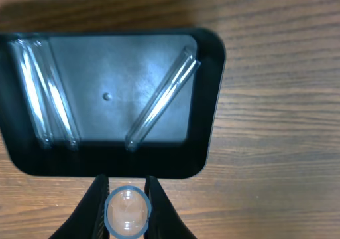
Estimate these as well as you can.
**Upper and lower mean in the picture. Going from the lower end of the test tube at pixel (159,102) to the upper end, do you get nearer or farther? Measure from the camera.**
Nearer

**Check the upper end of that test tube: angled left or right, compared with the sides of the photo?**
Right

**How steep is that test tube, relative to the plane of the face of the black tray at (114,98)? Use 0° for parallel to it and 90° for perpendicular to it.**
0 degrees

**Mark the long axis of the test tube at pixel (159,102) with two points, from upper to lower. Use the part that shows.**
(197,51) and (125,148)

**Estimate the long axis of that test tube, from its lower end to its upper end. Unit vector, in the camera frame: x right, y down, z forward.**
x=0.58, y=-0.75, z=-0.31

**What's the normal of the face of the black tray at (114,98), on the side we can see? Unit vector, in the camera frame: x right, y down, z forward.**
x=0.12, y=0.46, z=-0.88

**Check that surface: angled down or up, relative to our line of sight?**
Down

